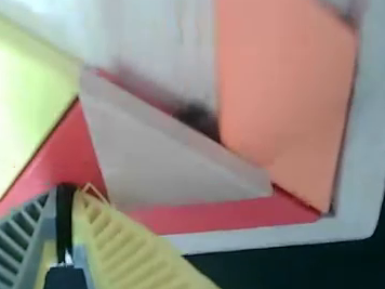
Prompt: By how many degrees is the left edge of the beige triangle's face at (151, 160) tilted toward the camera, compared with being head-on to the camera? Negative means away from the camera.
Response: 0

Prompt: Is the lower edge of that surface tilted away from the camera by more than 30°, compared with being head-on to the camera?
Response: Yes.

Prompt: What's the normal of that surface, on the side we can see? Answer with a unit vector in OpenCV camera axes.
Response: [0.06, 0.64, -0.76]

